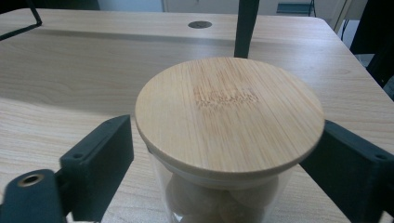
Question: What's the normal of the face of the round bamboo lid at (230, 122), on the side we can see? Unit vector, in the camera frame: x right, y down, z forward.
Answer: x=-0.02, y=-0.76, z=-0.64

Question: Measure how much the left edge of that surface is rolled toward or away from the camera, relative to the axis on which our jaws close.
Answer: Away from the camera by 1 degree.

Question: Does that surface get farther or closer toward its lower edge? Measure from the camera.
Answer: Closer.

